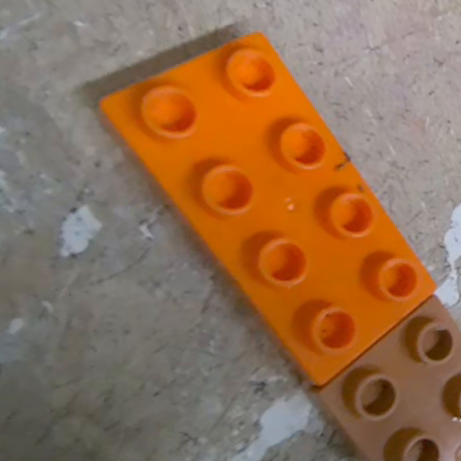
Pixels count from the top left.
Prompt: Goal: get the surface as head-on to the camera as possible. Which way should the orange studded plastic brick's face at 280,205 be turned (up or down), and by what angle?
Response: Turn it 9 degrees down

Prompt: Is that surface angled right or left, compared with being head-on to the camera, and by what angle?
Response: 9 degrees right

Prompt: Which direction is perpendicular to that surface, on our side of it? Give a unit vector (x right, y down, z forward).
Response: (0.10, -0.13, -0.99)

